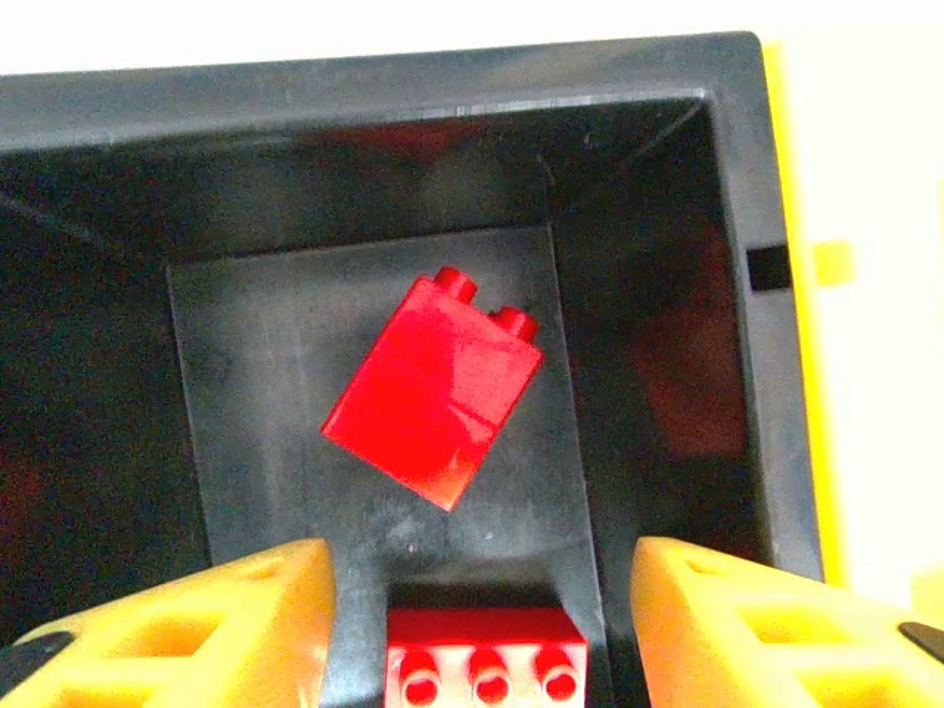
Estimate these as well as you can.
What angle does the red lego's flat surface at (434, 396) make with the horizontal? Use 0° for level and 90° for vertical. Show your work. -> Normal (right, down, forward): x=0.13, y=0.00, z=-0.99
Up: x=0.15, y=0.02, z=-0.99
Result: 2°
